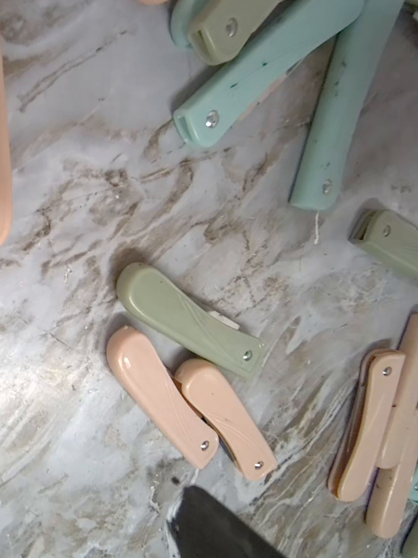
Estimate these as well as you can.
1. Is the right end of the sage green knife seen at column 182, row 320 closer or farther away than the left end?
Farther away.
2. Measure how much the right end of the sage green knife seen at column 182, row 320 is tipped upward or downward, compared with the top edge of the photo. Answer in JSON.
{"direction": "down", "degrees": 34}
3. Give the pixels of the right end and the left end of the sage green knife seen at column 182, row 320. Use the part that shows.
column 257, row 371 and column 118, row 276
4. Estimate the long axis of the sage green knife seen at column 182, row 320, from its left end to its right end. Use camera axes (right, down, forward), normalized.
x=0.54, y=0.45, z=0.71
